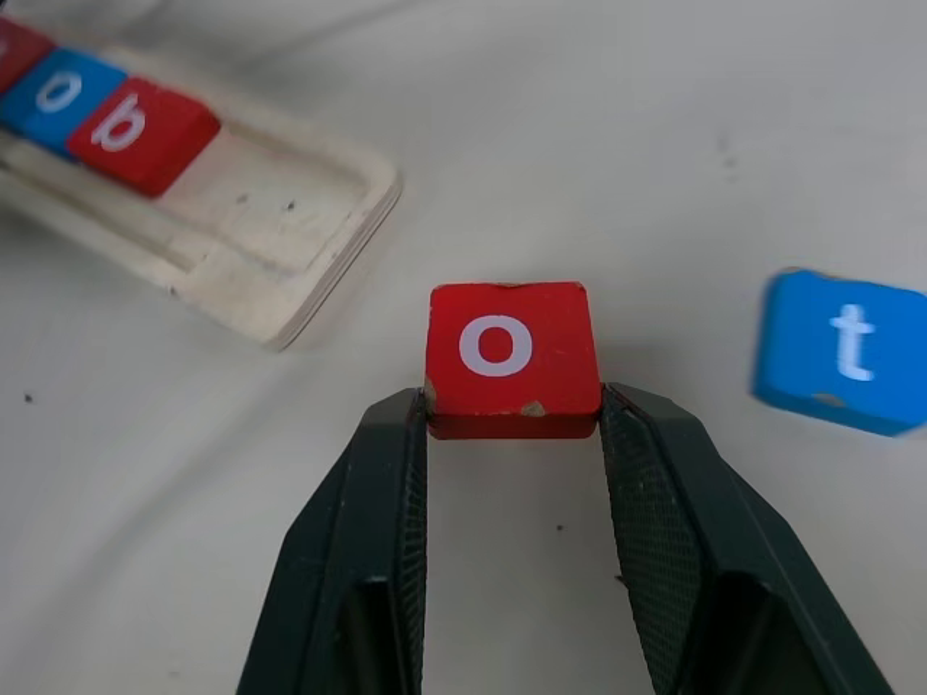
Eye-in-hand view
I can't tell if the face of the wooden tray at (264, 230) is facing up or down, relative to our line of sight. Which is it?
Up
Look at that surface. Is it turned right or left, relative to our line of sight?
Left
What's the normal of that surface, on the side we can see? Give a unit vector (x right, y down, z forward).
x=-0.10, y=-0.44, z=-0.89
